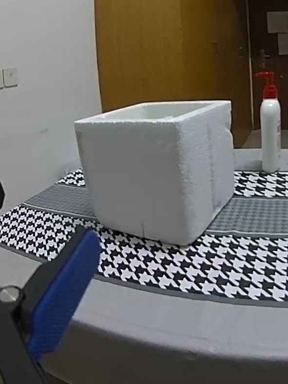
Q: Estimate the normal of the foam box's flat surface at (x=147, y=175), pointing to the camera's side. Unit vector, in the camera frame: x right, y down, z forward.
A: [-0.50, 0.39, -0.77]
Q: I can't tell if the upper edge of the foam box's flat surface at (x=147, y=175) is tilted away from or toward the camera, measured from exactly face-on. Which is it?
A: Toward.
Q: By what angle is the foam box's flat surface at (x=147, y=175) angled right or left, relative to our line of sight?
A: Left by 32 degrees.
